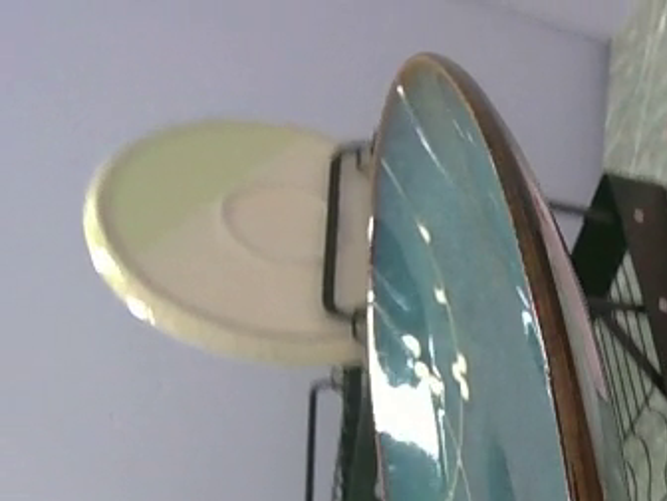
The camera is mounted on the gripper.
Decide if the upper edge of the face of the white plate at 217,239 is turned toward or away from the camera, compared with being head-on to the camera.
away from the camera
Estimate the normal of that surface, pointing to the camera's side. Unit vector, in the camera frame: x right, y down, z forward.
(0.09, -0.71, -0.70)
